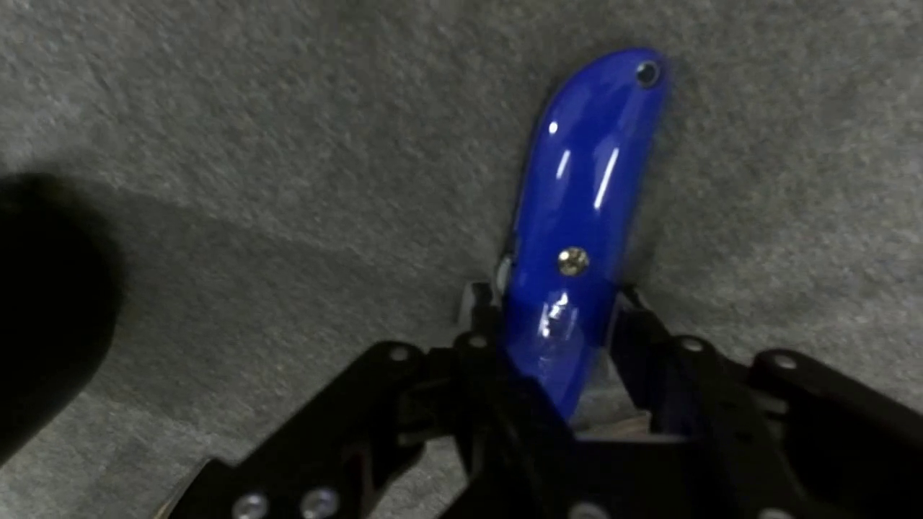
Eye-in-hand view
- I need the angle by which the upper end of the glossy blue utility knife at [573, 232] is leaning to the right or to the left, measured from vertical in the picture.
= 12 deg right
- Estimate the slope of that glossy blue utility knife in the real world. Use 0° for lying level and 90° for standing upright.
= 2 deg
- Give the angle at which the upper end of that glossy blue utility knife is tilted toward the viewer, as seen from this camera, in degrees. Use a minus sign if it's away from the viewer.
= 18
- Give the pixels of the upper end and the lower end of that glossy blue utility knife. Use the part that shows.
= [613, 44] and [536, 408]
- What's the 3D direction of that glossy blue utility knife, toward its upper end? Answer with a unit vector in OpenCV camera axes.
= (0.12, -0.92, -0.36)
